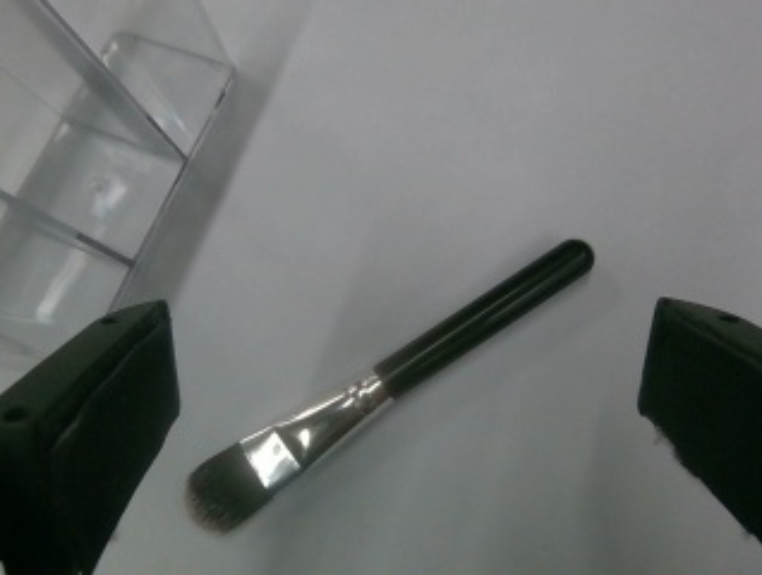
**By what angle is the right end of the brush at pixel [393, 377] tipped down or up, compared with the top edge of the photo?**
33 degrees up

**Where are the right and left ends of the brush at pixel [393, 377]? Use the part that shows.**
[590, 247] and [190, 511]

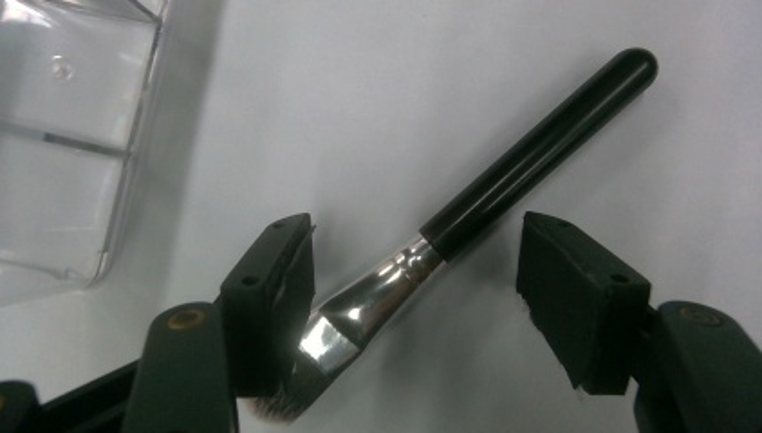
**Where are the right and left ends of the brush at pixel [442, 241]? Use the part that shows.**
[646, 51] and [255, 412]

